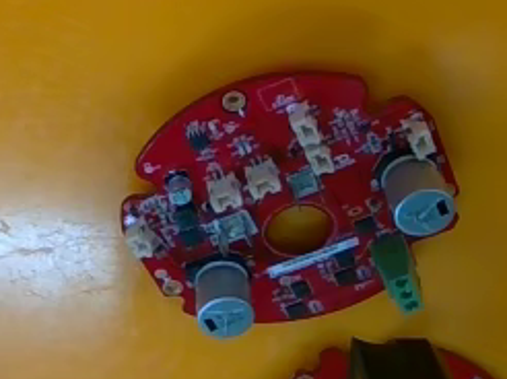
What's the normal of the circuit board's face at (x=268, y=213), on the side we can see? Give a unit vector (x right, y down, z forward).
(0.13, 0.66, -0.74)
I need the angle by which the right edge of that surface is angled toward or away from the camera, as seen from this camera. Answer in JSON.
{"direction": "away", "degrees": 11}
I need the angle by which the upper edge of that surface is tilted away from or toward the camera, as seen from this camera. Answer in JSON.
{"direction": "toward", "degrees": 43}
